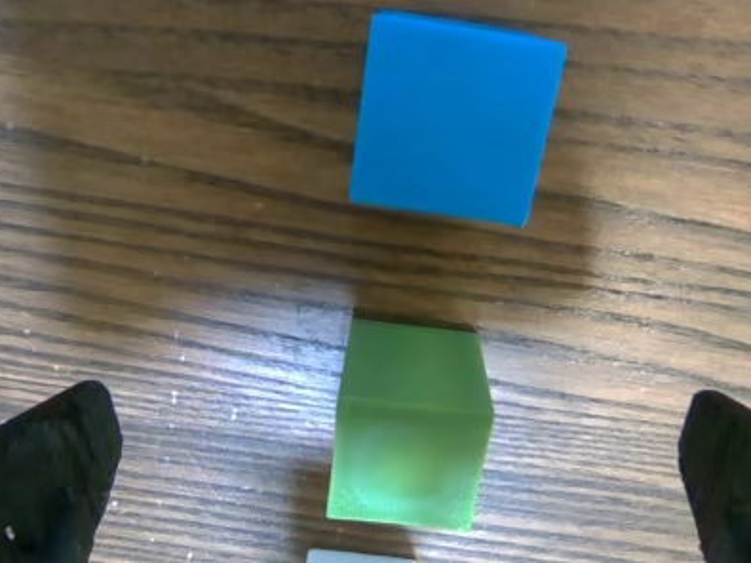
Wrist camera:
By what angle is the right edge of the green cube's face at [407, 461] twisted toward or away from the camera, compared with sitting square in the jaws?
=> 0 degrees.
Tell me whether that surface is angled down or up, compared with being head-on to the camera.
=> Down.
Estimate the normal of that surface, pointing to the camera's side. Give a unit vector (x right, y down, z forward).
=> x=-0.05, y=0.38, z=-0.93
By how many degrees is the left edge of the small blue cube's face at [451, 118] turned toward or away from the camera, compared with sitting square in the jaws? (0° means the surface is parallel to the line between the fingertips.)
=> Away from the camera by 3 degrees.
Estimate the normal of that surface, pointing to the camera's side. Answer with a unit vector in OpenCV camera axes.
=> x=-0.09, y=0.32, z=-0.94
